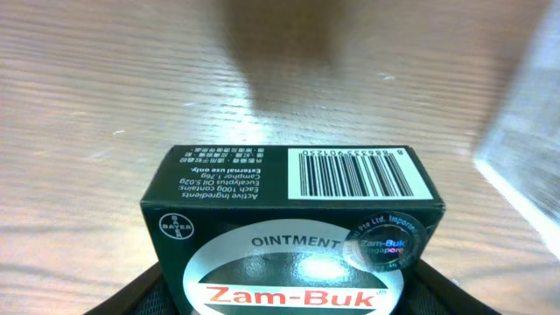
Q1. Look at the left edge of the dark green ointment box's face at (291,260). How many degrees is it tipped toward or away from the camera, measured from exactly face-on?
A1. 0 deg.

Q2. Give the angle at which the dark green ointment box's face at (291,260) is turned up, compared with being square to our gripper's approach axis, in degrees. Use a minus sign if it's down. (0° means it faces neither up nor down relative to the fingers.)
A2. -6

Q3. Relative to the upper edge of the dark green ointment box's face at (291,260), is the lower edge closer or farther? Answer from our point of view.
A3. Farther.

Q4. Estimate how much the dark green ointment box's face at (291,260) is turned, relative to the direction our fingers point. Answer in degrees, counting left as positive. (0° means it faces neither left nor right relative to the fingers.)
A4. 1

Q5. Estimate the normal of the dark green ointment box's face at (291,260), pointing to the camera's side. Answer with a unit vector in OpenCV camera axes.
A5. x=-0.03, y=0.52, z=-0.85

